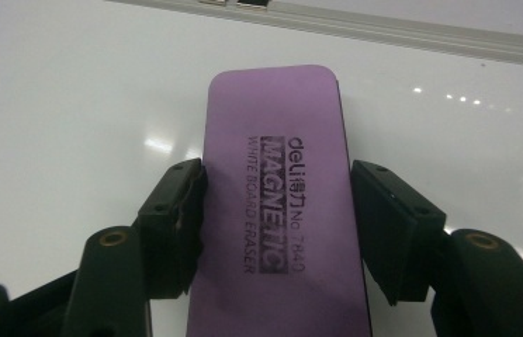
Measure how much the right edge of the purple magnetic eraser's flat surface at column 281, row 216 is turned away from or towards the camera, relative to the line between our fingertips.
7° towards

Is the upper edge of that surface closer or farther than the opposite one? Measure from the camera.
Farther

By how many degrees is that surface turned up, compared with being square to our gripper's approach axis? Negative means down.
41

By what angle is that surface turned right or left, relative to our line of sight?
1° left

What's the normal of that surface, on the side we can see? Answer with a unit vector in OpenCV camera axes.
x=-0.07, y=-0.39, z=-0.92

